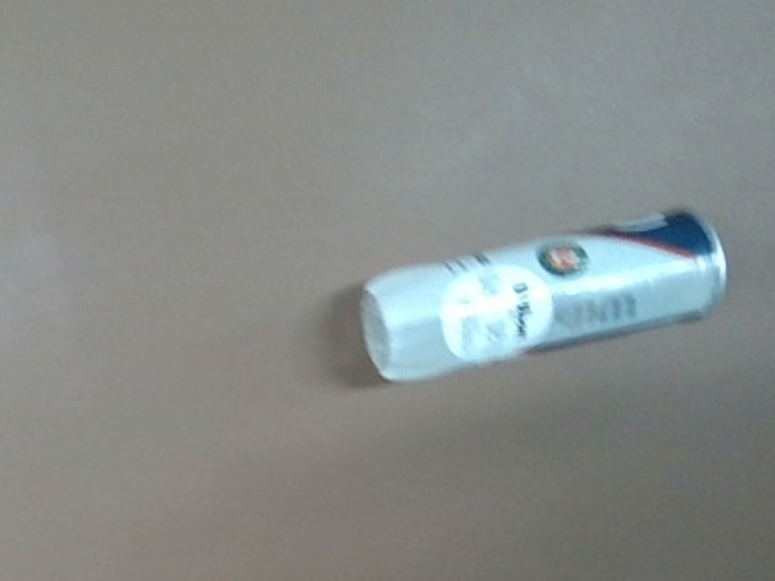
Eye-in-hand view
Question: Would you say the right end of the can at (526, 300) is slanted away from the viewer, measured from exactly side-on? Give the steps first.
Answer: Ends: right (723, 256); left (364, 336)
Axis, left to right (right, down, forward): x=0.94, y=-0.19, z=0.28
Result: Yep.

